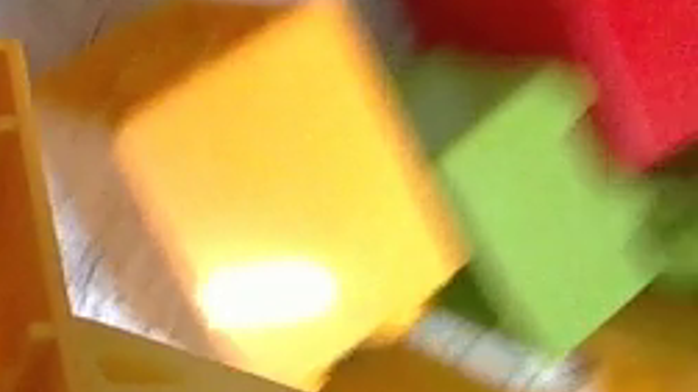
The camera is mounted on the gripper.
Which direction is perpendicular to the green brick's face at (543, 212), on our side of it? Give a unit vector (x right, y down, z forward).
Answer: x=0.60, y=0.18, z=-0.78
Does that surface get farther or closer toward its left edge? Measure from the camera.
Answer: closer
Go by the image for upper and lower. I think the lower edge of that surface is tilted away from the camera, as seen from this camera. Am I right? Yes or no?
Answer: yes
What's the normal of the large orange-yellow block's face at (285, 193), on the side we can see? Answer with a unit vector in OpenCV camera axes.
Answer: x=0.59, y=0.19, z=-0.78
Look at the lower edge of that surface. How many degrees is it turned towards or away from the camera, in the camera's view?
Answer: 14 deg away
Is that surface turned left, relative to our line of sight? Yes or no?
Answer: no
